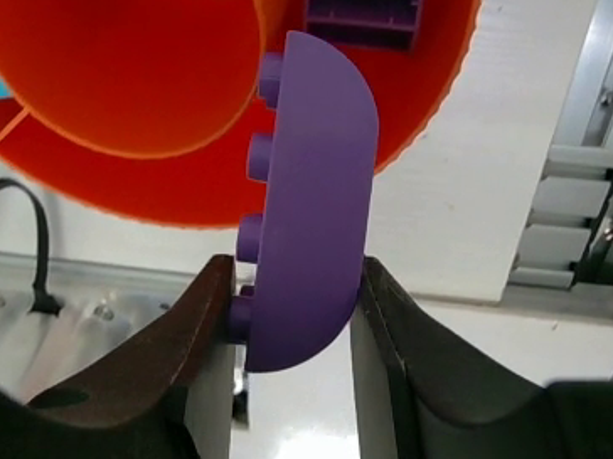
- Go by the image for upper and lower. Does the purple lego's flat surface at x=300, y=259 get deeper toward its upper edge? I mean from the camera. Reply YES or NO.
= NO
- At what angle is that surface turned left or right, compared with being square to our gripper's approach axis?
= 9° right
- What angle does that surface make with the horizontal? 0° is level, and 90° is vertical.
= 32°
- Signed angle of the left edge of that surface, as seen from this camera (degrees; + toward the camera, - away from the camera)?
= 7
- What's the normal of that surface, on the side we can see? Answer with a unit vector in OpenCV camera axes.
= [0.13, 0.20, -0.97]
